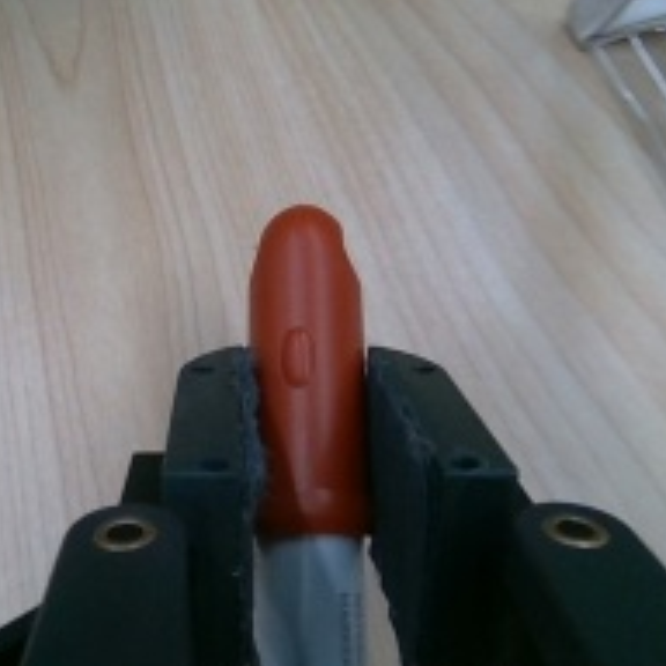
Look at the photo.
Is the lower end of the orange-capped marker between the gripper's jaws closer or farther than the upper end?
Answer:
closer
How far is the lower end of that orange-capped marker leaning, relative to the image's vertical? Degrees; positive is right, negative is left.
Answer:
4
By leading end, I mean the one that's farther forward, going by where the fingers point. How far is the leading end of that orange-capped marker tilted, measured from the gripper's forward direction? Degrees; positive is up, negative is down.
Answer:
45
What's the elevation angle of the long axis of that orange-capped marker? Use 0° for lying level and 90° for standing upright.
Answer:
1 degree
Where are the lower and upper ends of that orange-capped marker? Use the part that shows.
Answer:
(319, 537) and (299, 206)
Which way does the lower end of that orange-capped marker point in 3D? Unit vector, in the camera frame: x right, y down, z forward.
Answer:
(0.07, 0.87, -0.48)
